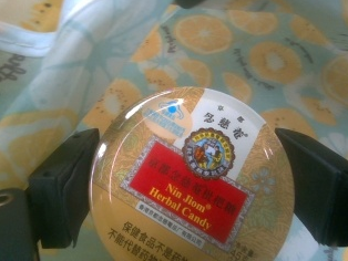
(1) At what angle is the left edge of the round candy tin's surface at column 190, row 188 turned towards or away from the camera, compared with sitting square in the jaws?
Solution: Towards the camera by 2°
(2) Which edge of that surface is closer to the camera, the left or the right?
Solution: The left edge
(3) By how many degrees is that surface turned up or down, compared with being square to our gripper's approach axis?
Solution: Up by 26°
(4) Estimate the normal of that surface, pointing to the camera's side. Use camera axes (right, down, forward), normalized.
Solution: (0.08, -0.13, -0.99)
